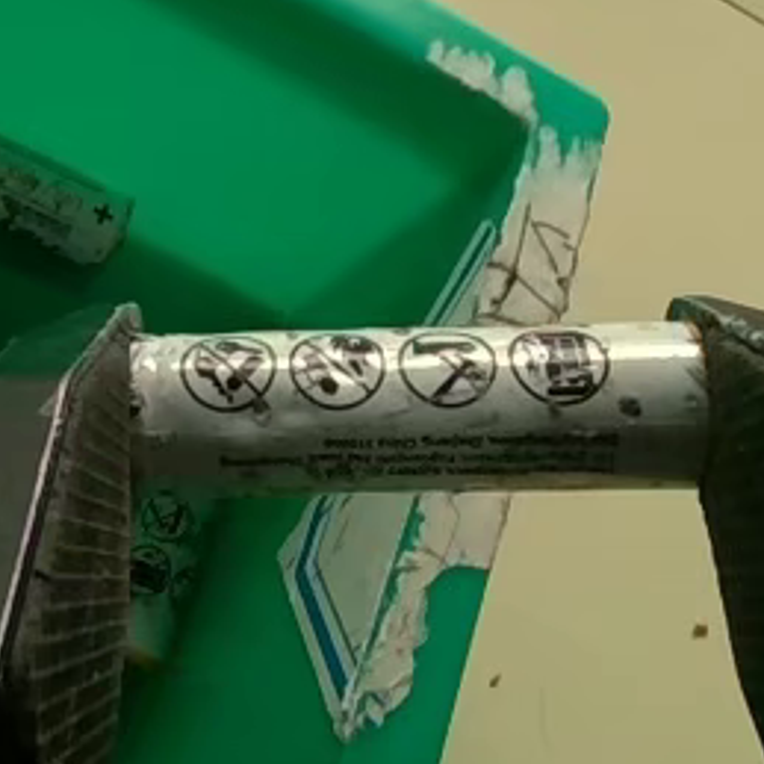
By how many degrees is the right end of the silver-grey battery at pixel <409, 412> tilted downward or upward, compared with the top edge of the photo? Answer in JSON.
{"direction": "up", "degrees": 1}
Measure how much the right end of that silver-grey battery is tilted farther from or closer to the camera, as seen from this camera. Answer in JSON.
{"direction": "farther", "degrees": 3}
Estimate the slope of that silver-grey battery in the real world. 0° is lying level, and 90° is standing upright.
29 degrees
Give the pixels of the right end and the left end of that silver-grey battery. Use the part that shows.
<707, 407> and <131, 416>
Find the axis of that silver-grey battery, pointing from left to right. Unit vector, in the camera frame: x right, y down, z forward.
[1.00, -0.02, 0.03]
